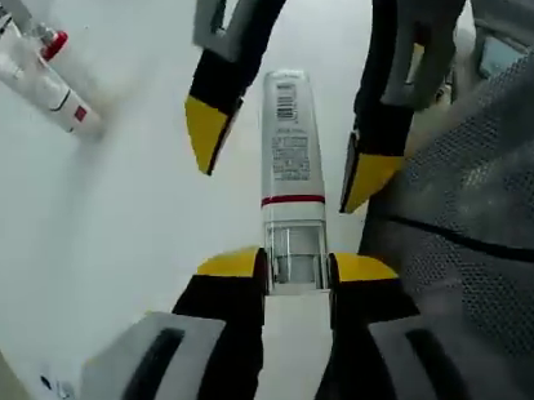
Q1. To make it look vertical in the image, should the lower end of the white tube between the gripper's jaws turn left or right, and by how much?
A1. turn it left by 4 degrees

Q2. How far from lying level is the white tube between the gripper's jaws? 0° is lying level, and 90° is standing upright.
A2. 0 degrees

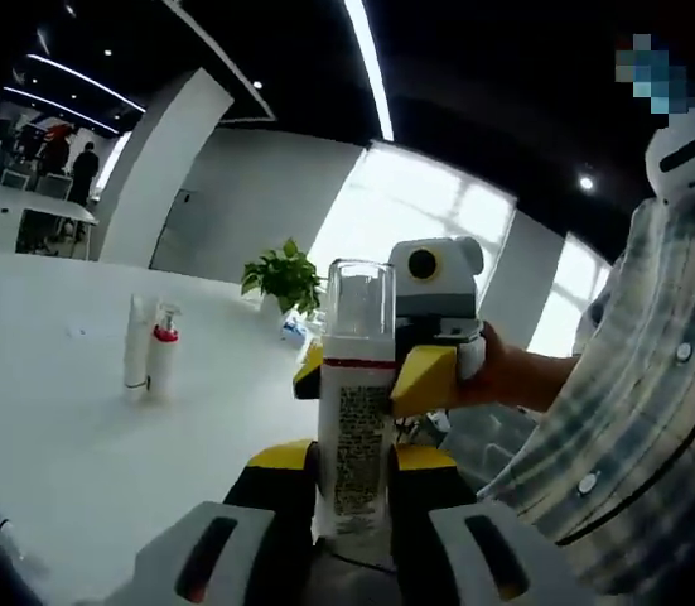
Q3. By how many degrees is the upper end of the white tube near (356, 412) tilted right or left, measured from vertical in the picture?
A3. right by 2 degrees

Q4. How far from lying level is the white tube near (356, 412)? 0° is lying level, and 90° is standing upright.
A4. 58 degrees

